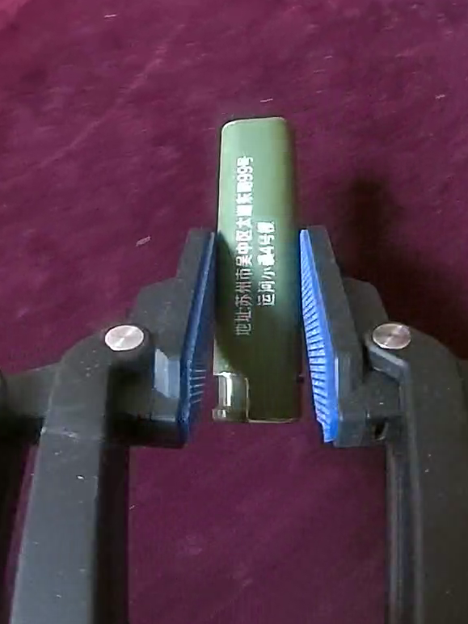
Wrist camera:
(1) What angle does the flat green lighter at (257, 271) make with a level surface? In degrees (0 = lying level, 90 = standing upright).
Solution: 2 degrees
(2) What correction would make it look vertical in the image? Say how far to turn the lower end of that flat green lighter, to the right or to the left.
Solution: Turn it left by 2 degrees
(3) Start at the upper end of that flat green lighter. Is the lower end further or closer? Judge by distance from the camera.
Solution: Closer
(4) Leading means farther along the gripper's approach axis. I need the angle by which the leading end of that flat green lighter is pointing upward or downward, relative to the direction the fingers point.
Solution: Up by 42 degrees
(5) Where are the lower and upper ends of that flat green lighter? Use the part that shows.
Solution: (262, 423) and (251, 117)
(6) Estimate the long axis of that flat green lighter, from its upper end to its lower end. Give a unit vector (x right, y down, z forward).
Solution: [0.01, 0.98, -0.18]
